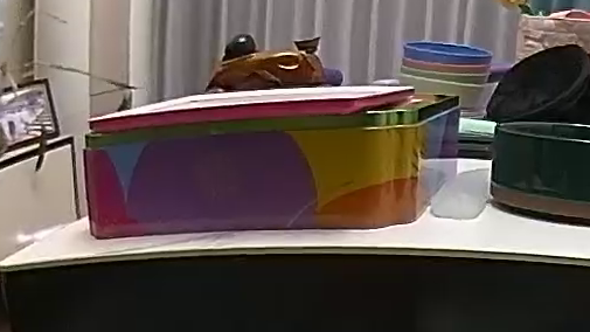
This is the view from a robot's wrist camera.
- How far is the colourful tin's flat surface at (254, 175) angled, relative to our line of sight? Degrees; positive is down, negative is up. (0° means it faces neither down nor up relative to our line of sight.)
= 11
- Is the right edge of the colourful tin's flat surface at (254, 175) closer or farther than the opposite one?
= Closer
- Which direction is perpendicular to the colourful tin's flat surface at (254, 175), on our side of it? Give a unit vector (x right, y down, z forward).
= x=-0.33, y=0.15, z=-0.93
